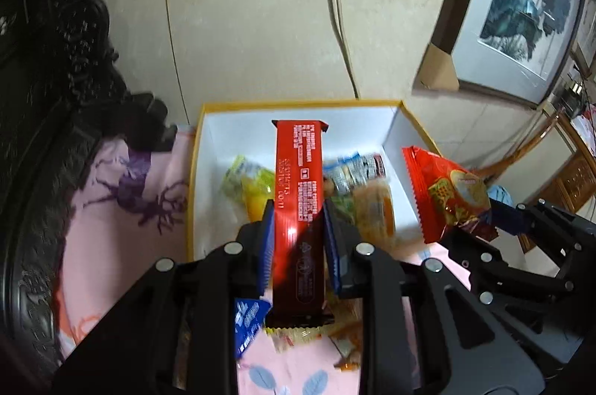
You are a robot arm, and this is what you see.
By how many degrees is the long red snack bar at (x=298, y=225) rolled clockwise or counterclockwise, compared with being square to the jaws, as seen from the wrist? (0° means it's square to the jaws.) clockwise by 2 deg
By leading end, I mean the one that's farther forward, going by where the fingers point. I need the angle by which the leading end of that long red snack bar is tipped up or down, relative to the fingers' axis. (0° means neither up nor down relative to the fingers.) up by 49 deg
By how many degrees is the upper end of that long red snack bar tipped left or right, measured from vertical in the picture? right by 2 deg
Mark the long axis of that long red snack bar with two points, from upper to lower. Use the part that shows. (x=301, y=120) and (x=295, y=328)
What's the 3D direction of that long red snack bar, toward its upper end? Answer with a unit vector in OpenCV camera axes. [0.03, -0.97, 0.23]
